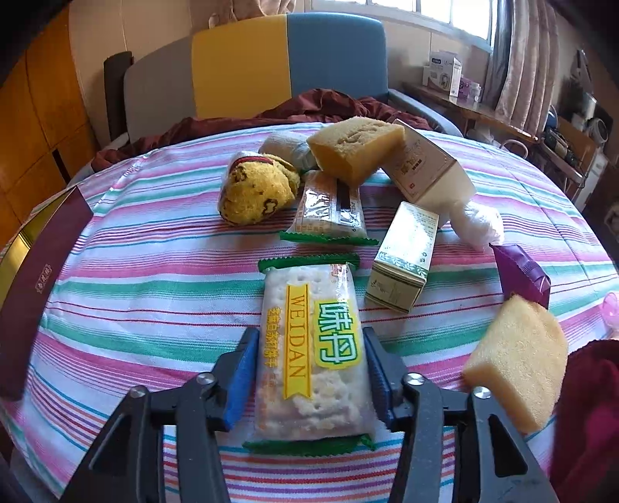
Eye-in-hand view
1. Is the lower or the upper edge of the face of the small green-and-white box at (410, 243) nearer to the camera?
The lower edge
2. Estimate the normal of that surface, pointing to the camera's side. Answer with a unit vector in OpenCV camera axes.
[-0.02, -0.71, -0.71]
